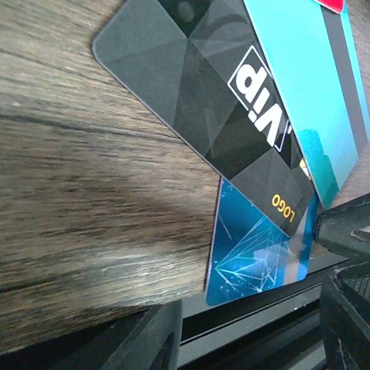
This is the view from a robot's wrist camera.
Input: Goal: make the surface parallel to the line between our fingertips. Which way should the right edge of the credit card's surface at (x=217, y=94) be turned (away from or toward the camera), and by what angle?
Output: Turn it 46° toward the camera.
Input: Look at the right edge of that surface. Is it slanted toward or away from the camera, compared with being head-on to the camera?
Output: Away.
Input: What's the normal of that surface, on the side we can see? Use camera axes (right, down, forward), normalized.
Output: [0.56, 0.15, -0.82]
